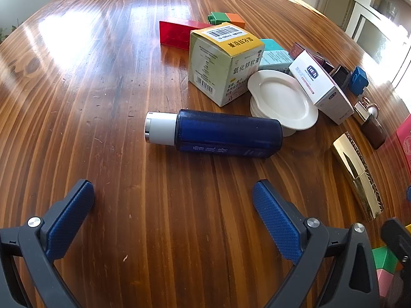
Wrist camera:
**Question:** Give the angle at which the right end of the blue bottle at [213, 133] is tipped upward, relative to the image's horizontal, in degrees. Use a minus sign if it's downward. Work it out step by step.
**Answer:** Ends: right [282, 141]; left [144, 125]
Result: -6

